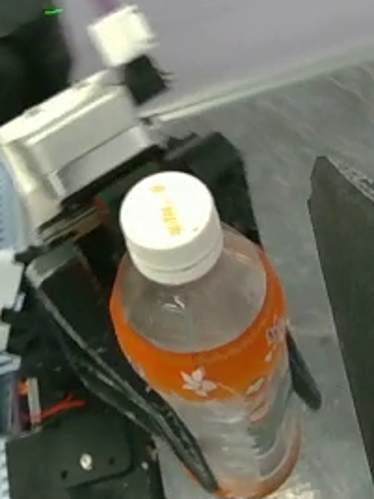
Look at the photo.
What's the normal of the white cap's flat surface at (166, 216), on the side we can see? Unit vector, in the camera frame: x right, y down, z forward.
x=-0.13, y=-0.50, z=-0.86
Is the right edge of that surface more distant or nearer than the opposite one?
Nearer.
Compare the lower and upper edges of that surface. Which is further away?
Upper.
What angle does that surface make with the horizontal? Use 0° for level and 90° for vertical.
1 degree.
